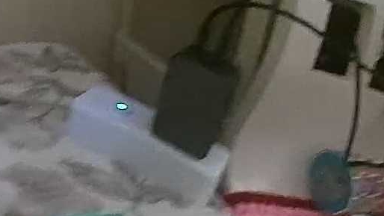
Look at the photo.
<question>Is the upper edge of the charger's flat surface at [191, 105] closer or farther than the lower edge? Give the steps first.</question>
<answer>Normal (right, down, forward): (-0.27, 0.36, -0.89)
Result: closer</answer>
